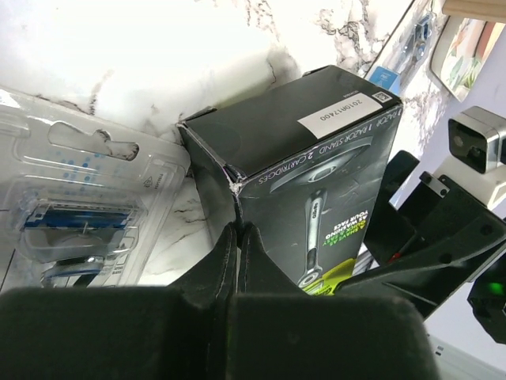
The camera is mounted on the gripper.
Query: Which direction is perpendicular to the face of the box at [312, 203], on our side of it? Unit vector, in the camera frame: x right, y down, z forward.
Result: [0.51, 0.58, -0.64]
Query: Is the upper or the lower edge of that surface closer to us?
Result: The upper edge
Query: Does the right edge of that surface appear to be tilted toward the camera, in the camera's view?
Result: No
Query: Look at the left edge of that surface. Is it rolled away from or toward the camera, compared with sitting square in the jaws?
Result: Toward the camera
